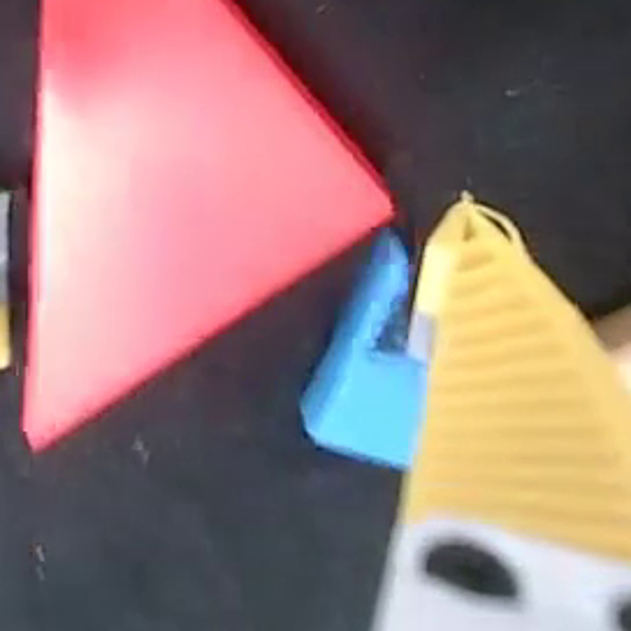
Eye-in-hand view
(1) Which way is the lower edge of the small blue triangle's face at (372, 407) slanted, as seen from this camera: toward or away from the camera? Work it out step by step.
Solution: Normal (right, down, forward): (0.03, 0.52, -0.85)
Result: away
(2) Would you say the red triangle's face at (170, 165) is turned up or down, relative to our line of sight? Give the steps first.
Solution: Normal (right, down, forward): (0.09, 0.54, -0.84)
Result: down
